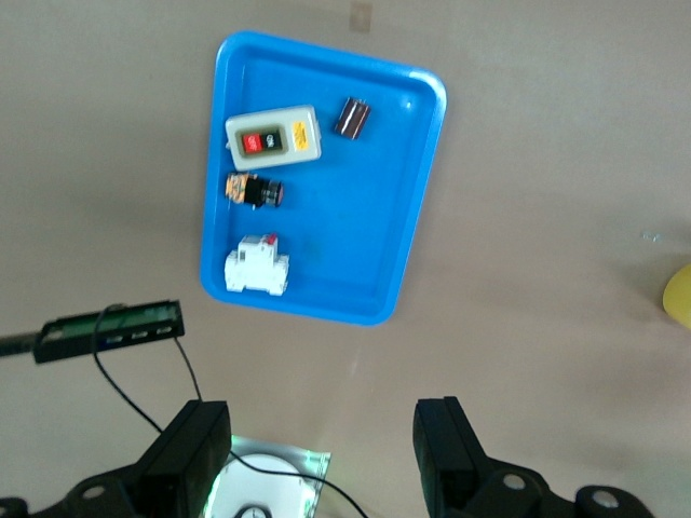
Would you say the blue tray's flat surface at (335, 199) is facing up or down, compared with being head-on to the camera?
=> Down
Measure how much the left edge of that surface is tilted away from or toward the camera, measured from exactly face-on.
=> 1 deg away
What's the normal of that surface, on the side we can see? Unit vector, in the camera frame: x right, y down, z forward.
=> [0.01, 0.37, -0.93]
